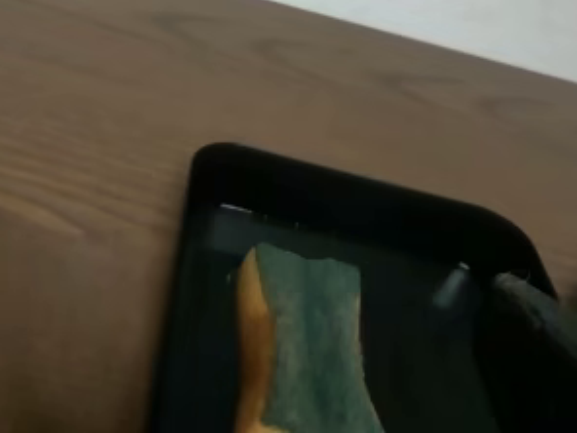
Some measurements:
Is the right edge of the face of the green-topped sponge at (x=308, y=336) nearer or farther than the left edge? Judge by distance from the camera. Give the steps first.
Normal (right, down, forward): x=0.35, y=-0.69, z=-0.63
Result: farther

